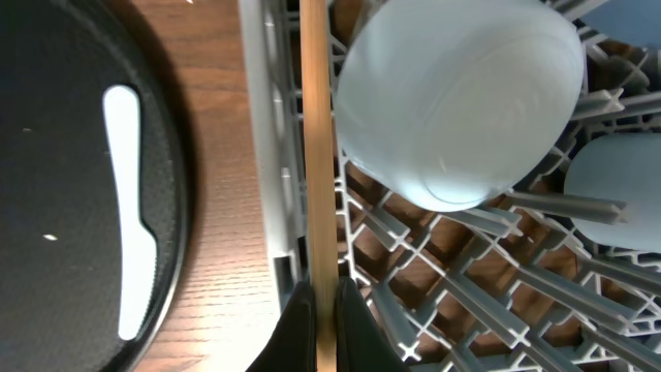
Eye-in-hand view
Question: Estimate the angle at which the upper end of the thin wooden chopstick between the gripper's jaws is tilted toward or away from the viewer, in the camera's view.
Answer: toward by 4°

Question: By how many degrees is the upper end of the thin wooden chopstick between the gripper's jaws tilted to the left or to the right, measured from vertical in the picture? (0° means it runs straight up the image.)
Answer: left by 2°

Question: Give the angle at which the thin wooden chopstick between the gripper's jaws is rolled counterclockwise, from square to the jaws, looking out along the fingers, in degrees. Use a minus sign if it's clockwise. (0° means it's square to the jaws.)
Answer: 3

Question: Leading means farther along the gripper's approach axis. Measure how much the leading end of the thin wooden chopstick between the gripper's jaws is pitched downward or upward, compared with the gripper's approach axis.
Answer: up by 68°

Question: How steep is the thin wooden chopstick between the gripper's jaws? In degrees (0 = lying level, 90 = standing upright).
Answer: 0°

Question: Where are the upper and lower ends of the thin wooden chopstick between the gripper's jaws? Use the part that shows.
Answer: (x=313, y=0) and (x=327, y=371)

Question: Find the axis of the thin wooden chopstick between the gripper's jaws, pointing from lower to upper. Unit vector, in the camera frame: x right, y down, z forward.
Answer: [-0.04, -1.00, -0.05]

